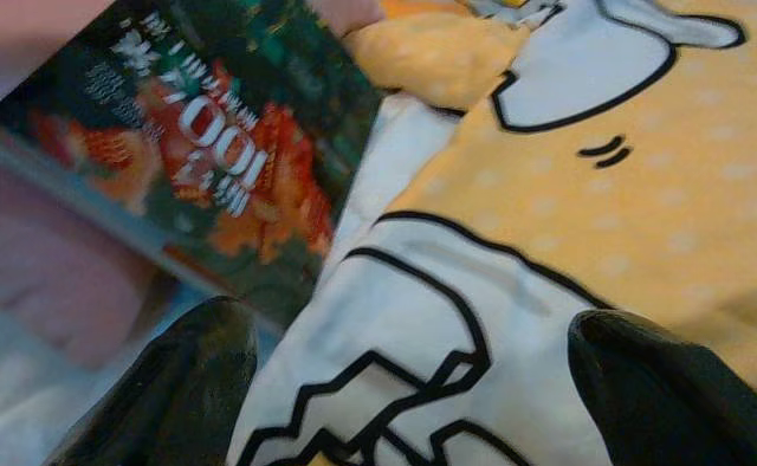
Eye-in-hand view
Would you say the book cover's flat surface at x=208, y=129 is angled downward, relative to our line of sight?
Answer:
No.
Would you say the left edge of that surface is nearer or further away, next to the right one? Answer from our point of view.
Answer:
Nearer.
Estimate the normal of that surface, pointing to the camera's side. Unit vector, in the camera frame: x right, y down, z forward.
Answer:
[0.79, -0.27, -0.56]
